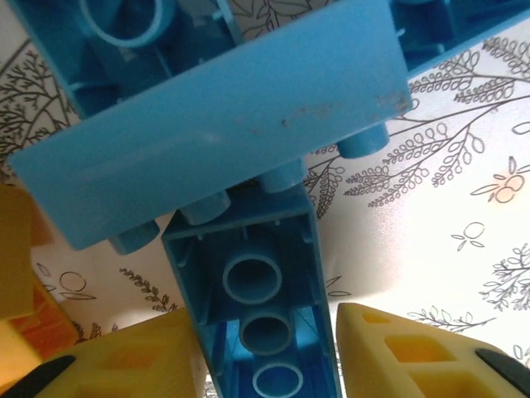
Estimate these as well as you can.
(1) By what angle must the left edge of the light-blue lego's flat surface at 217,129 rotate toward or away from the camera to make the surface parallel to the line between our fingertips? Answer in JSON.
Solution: {"turn": "away", "degrees": 2}
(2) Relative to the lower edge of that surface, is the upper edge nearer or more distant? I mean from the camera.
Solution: Nearer.
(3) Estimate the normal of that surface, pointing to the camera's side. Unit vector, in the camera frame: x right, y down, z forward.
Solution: x=0.03, y=0.36, z=-0.93
